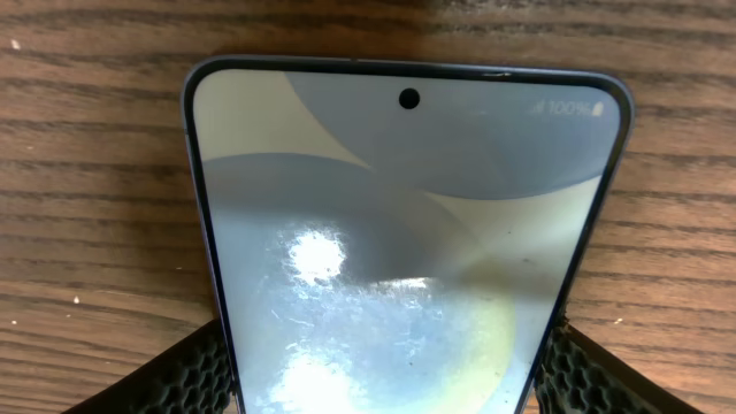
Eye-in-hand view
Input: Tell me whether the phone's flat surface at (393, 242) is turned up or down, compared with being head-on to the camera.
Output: Down.
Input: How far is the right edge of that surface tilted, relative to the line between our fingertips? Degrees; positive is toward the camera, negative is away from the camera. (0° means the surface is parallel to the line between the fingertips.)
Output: 1
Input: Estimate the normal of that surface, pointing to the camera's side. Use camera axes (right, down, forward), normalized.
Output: x=-0.03, y=0.42, z=-0.91
